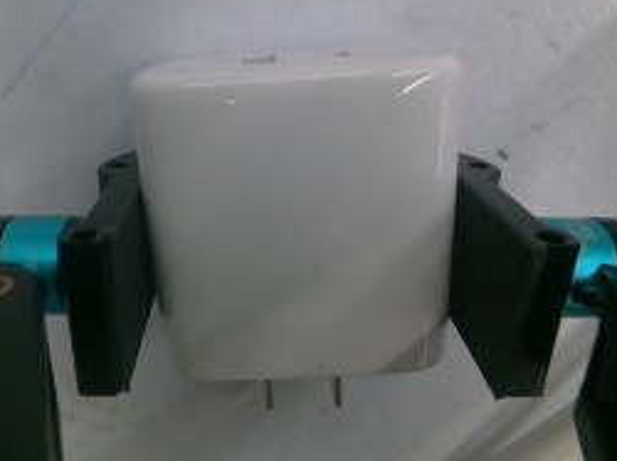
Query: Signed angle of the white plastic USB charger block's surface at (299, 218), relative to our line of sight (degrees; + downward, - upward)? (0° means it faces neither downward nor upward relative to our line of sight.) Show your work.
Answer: Normal (right, down, forward): x=0.10, y=0.41, z=-0.91
Result: 23
